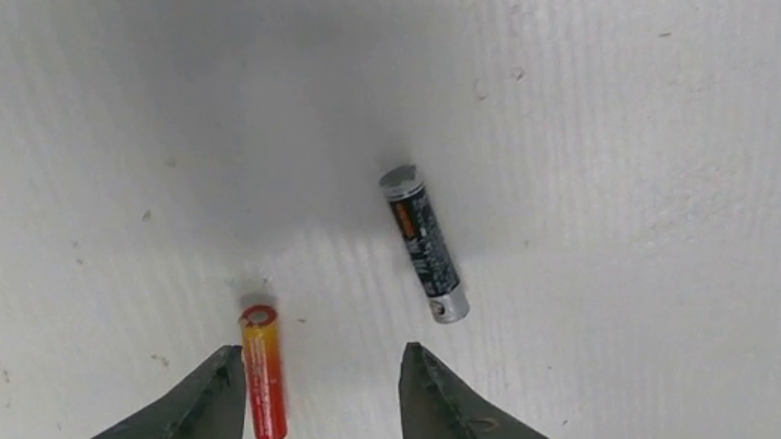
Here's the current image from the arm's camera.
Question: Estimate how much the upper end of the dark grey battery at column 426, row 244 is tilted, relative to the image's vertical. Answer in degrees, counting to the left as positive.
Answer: 22

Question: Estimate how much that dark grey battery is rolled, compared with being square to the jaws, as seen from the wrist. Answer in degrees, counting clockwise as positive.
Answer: -25

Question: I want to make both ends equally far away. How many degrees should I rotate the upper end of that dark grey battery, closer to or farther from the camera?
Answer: turn it 27 degrees farther from the camera

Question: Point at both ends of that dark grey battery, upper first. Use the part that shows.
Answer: column 395, row 168 and column 456, row 321

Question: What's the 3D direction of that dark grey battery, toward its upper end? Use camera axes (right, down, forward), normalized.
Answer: x=-0.36, y=-0.85, z=-0.39

